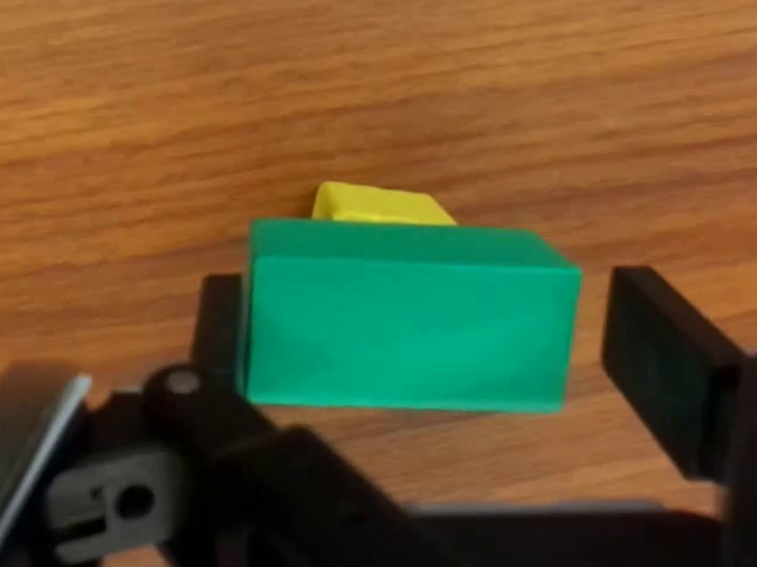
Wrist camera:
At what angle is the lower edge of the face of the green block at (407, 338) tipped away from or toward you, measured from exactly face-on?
away by 12°
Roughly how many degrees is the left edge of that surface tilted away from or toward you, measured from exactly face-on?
toward by 11°
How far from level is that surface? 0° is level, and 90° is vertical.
9°
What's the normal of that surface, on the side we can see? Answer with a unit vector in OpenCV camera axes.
[0.15, 0.14, -0.98]
